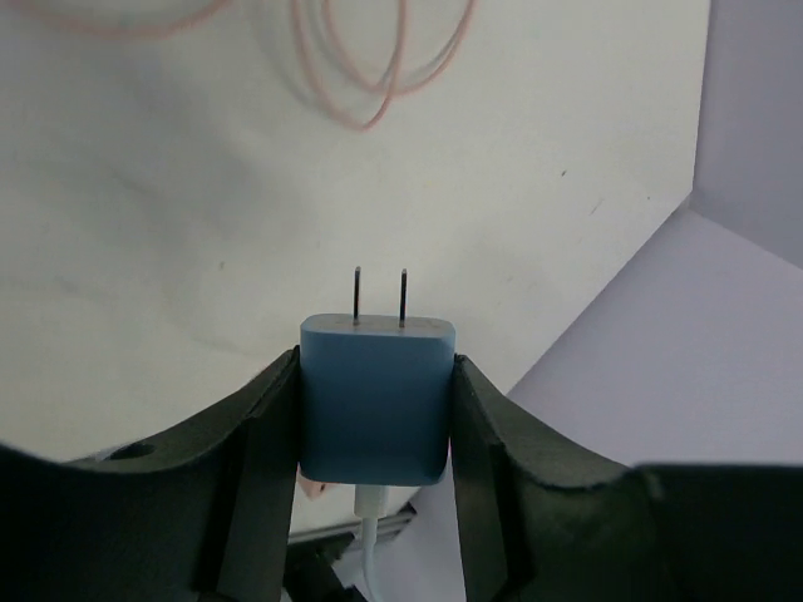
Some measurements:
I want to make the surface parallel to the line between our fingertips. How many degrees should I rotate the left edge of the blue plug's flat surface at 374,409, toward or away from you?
Turn it away from me by 1°
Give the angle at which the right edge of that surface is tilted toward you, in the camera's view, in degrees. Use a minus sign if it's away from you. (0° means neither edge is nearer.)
3
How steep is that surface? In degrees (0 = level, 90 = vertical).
50°
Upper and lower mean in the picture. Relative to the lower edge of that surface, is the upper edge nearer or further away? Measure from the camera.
Nearer
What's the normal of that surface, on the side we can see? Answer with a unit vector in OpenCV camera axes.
(0.01, 0.21, -0.98)
